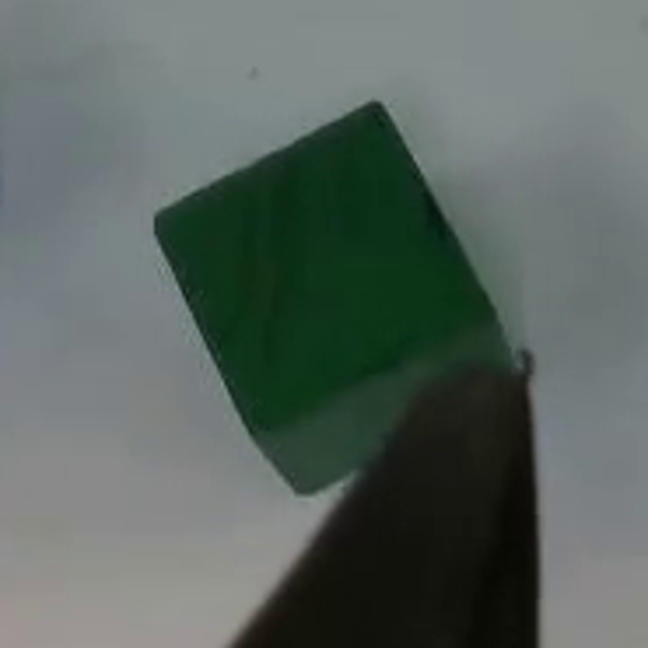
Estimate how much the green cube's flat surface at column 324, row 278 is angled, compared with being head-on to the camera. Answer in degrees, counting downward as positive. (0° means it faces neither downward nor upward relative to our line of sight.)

-19

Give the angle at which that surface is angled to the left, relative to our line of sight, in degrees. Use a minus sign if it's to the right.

12

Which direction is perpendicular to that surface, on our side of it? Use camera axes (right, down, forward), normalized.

[-0.19, -0.30, -0.94]

